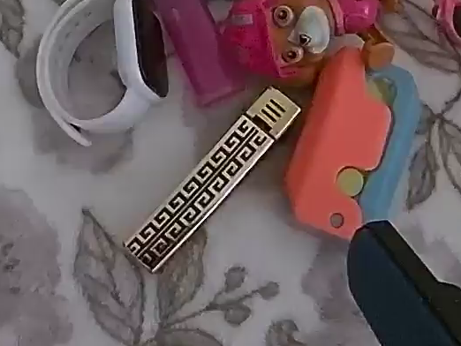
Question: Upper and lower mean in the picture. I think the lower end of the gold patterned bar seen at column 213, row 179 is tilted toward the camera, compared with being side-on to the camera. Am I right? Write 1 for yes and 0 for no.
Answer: 1

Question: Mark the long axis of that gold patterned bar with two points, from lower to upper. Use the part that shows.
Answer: column 138, row 262 and column 285, row 95

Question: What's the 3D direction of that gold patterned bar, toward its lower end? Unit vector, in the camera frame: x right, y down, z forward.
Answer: (-0.65, 0.75, -0.16)

